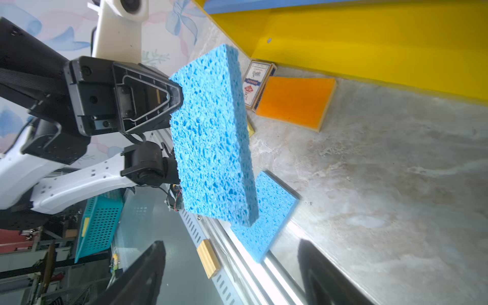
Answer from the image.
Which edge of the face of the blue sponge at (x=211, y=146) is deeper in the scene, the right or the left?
Left.
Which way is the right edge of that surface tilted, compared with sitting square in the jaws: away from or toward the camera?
Toward.
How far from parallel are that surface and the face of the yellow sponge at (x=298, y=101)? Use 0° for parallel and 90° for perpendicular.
21°.
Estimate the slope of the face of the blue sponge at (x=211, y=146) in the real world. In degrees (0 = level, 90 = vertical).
23°.
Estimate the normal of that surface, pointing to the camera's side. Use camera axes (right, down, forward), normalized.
[-0.51, 0.18, -0.84]
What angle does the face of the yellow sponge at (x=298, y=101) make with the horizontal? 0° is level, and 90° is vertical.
1°.
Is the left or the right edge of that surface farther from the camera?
Left.
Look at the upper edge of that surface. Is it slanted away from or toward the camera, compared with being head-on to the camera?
Away.
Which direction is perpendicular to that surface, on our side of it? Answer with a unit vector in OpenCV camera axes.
[-0.61, -0.18, -0.77]
